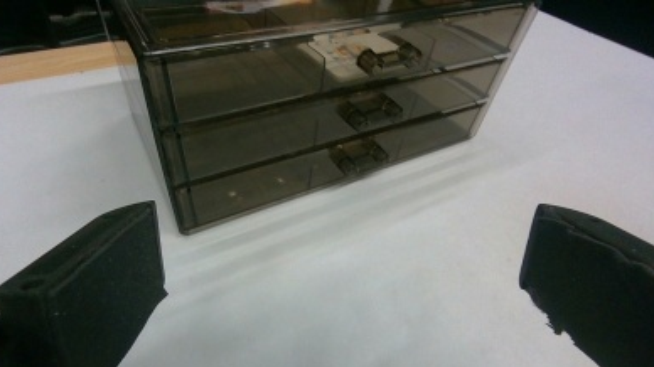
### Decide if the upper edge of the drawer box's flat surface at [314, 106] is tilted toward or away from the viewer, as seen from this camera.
toward the viewer

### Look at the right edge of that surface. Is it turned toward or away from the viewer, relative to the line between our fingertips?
away from the viewer

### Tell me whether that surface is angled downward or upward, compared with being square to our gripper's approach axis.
downward

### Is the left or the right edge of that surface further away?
the right edge

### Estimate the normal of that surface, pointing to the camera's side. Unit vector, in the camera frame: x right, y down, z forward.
(0.53, 0.61, -0.59)

